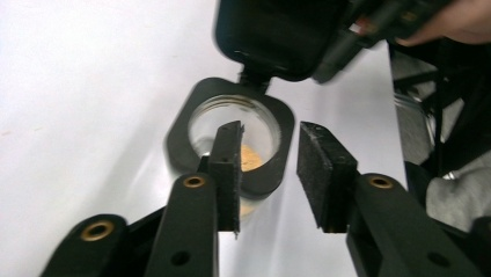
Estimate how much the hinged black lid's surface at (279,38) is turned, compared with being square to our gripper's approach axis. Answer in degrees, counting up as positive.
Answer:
-29
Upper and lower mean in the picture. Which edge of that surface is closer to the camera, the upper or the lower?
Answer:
Upper
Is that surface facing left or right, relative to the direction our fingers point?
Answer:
Left
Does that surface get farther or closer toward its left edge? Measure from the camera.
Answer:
Farther
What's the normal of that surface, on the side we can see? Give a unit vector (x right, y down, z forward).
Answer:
x=-0.28, y=0.69, z=-0.66
